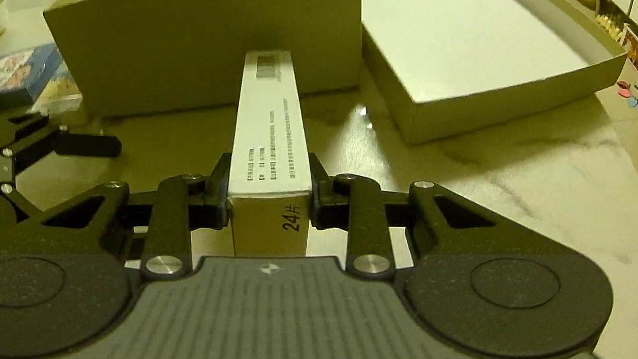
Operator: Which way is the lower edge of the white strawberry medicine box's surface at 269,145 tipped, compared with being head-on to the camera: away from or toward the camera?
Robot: Toward.
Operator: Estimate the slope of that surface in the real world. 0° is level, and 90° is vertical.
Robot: 16 deg.
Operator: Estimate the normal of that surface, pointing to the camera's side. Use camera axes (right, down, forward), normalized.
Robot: x=0.03, y=-0.78, z=-0.63
